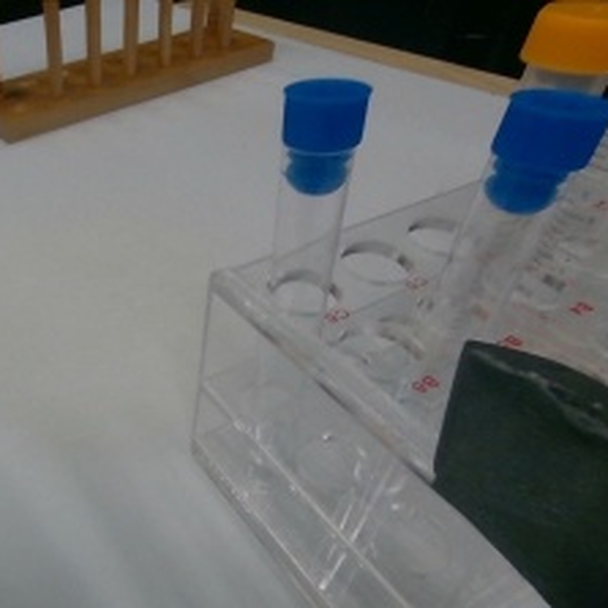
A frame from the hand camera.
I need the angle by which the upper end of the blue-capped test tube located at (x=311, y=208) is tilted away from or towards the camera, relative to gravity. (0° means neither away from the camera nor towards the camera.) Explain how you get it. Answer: Ends: upper (x=326, y=80); lower (x=297, y=326)
Axis, lower to upper (right, down, forward): (0.09, -0.76, -0.64)
Up: (0.17, -0.77, -0.61)
Result: 2° towards
